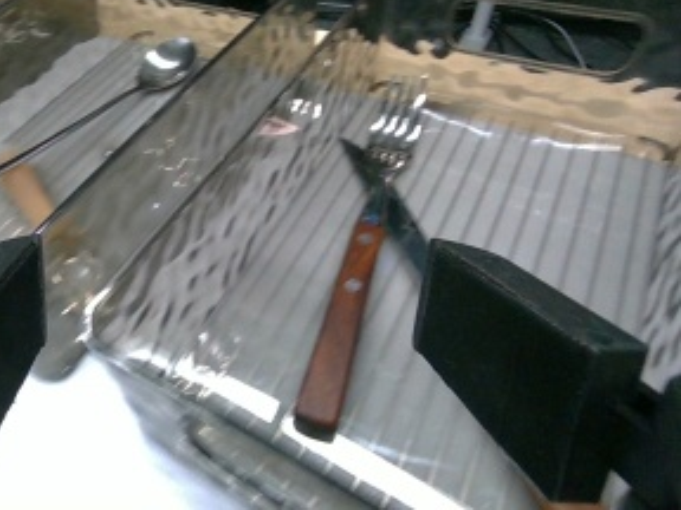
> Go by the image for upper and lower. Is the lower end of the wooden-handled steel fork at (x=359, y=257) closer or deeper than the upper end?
closer
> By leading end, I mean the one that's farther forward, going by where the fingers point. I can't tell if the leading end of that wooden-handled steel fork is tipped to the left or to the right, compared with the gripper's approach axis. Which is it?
right
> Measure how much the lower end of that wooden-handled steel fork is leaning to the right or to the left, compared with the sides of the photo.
left by 15°
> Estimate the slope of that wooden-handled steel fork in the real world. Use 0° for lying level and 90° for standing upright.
5°
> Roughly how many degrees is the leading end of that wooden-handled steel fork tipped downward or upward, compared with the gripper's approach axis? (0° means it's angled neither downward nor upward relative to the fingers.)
up by 31°
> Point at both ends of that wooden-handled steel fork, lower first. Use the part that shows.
(x=311, y=434) and (x=408, y=76)
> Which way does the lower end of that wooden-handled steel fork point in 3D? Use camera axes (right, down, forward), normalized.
x=-0.21, y=0.71, z=-0.67
